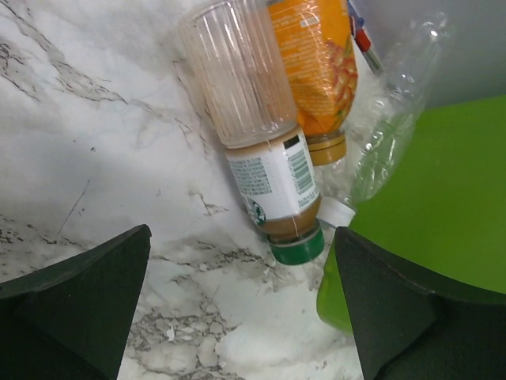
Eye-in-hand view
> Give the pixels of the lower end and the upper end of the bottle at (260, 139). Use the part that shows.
(301, 262) and (214, 0)
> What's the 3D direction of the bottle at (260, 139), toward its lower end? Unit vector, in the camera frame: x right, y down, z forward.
x=0.32, y=0.89, z=0.32
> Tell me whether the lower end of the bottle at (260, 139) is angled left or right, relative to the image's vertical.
Right
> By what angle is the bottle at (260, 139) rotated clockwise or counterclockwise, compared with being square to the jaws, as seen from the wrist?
Counterclockwise by 21°
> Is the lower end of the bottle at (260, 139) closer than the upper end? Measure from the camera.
No
